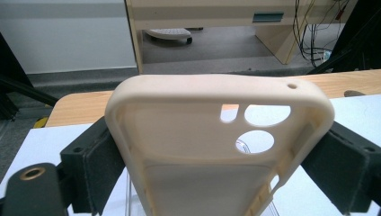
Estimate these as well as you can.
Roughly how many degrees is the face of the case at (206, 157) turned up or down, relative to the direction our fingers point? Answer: 18° down
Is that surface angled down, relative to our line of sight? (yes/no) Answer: yes
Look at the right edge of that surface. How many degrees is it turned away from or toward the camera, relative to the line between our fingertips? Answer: 1° away
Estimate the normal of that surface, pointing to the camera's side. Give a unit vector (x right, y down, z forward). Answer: x=0.02, y=0.59, z=-0.81
